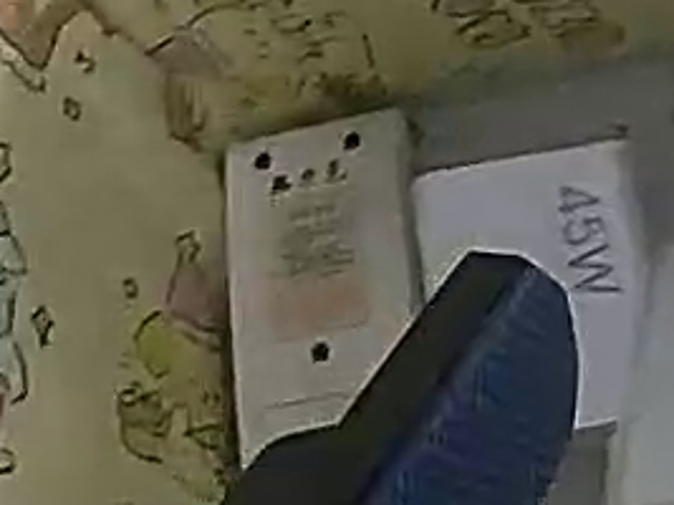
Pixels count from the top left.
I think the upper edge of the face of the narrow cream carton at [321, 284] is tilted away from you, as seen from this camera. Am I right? Yes
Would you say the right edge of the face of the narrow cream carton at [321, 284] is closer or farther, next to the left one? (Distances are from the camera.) Closer
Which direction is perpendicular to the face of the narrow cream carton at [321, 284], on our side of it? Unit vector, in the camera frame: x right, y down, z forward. (-0.48, -0.28, -0.83)
